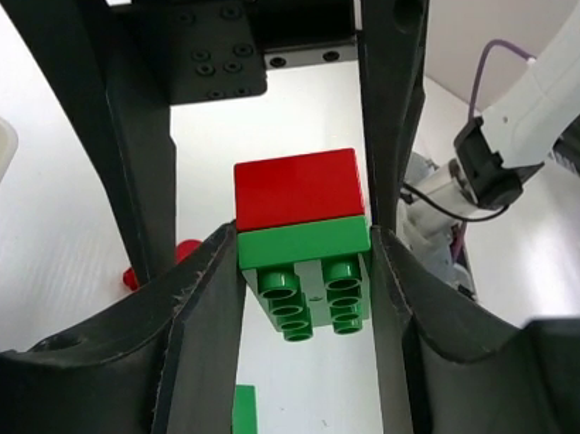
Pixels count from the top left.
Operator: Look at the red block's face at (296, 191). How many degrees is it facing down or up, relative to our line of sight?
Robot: up by 28 degrees
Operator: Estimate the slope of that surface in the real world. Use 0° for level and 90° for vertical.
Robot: 44 degrees
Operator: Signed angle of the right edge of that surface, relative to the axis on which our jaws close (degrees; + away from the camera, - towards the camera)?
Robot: -3
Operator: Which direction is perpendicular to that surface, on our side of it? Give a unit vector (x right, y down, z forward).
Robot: [-0.13, -0.43, -0.89]
